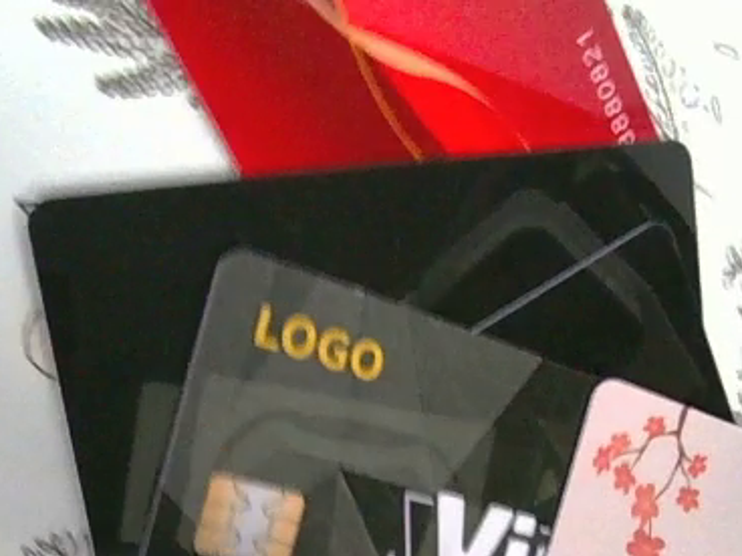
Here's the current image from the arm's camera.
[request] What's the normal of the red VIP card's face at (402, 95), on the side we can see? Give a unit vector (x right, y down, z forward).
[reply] x=0.46, y=-0.12, z=-0.88
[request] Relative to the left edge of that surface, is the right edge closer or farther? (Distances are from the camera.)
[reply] Farther.
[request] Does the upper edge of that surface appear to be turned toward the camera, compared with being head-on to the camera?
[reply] No.
